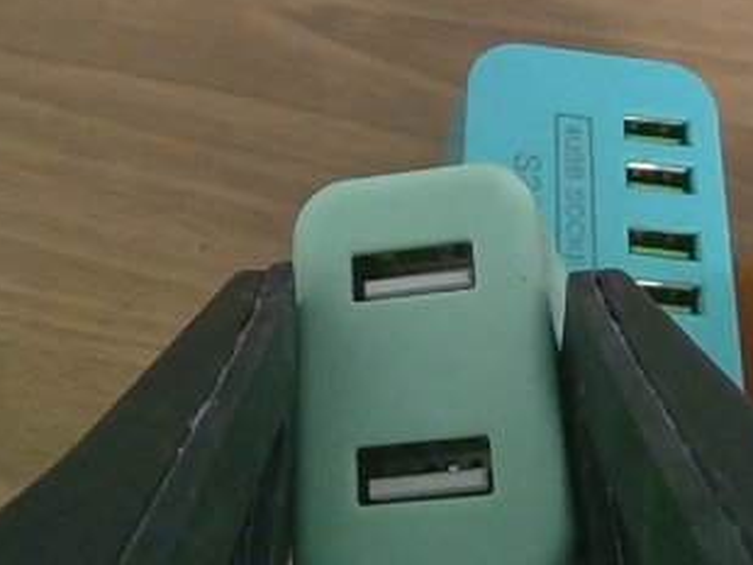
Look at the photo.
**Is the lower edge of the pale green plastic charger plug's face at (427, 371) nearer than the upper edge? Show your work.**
Normal (right, down, forward): x=-0.22, y=-0.22, z=-0.95
Result: Yes.

